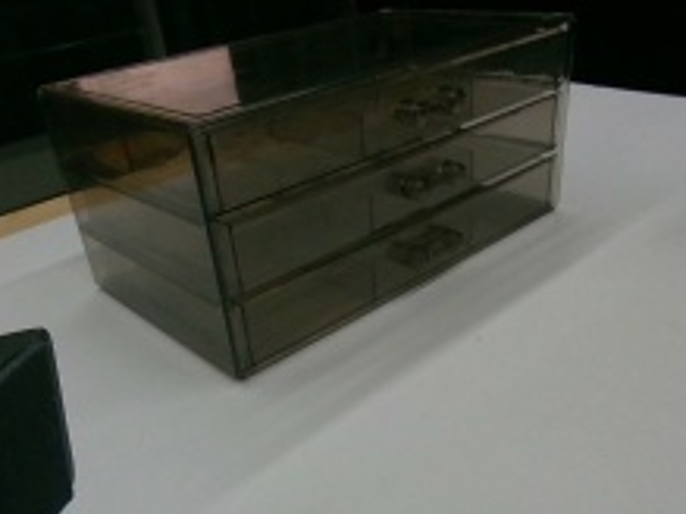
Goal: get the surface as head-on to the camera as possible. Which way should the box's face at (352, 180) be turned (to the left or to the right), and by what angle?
turn it 44° left
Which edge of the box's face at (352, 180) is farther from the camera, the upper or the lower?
lower
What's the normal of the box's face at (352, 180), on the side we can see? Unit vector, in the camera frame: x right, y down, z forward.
x=0.67, y=0.24, z=-0.70
